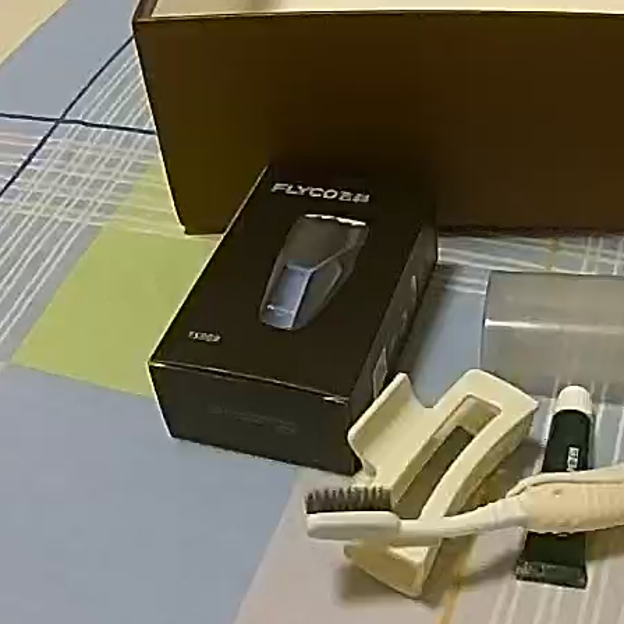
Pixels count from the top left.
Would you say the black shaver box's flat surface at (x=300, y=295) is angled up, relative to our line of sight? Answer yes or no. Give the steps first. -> Normal (right, down, forward): (-0.08, -0.73, -0.68)
Result: yes
